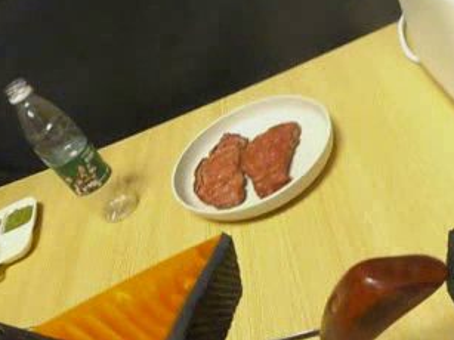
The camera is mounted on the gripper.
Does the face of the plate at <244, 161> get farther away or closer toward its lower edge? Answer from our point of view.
closer
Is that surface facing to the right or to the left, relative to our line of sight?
left
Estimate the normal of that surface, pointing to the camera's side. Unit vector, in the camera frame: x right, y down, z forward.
[-0.50, -0.64, -0.58]
